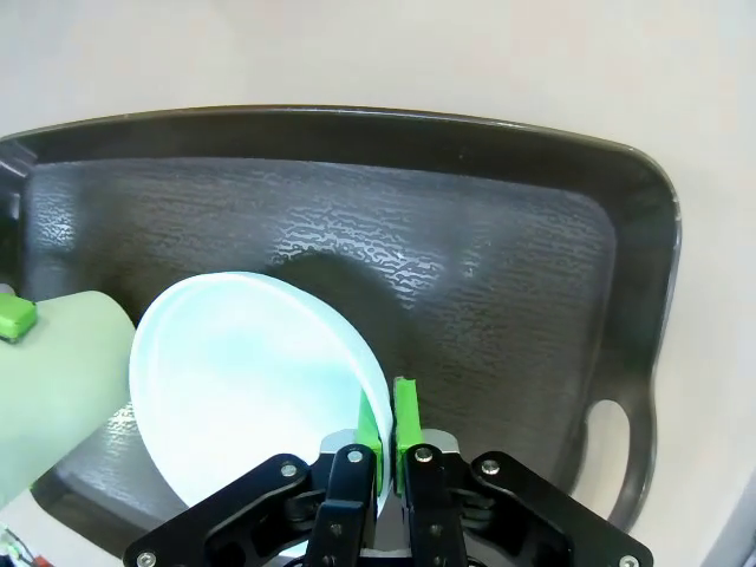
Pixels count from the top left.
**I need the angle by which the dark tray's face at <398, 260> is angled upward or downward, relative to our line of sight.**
Down by 7 deg

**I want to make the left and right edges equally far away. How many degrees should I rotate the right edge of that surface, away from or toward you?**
Turn it away from me by 8 deg

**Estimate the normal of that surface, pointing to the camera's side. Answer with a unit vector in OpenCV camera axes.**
(-0.18, 0.17, -0.97)

